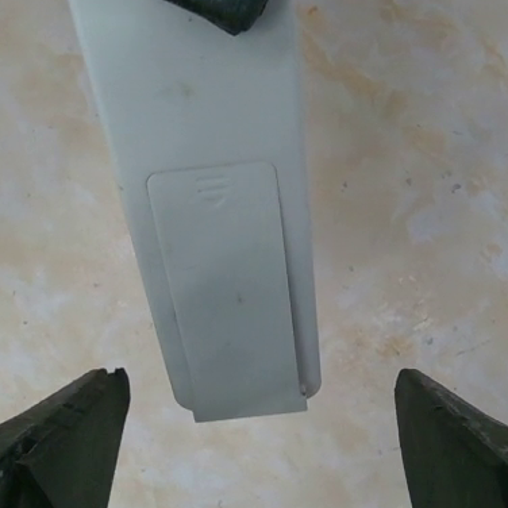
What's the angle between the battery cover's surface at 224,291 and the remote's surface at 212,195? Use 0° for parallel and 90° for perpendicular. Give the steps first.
Normal (right, down, forward): [0.04, 0.49, -0.87]
Other normal: [0.04, 0.49, -0.87]
Result: 0 degrees

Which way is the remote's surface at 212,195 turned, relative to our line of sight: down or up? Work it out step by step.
Normal (right, down, forward): [0.04, 0.49, -0.87]
Result: down

